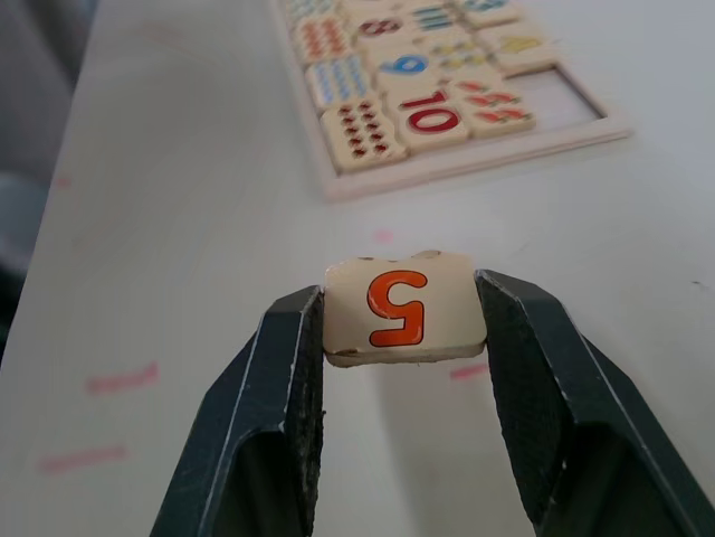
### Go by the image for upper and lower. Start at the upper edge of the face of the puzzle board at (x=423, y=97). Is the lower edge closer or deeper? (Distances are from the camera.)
closer

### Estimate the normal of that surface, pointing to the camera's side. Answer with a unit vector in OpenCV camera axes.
[-0.06, -0.54, -0.84]

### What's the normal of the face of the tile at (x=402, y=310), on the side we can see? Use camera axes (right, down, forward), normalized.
[-0.10, -0.49, -0.86]

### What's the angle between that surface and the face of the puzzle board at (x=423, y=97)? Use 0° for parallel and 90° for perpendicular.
4°

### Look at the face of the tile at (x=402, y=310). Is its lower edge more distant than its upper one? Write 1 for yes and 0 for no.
0

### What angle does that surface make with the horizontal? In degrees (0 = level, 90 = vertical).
3°

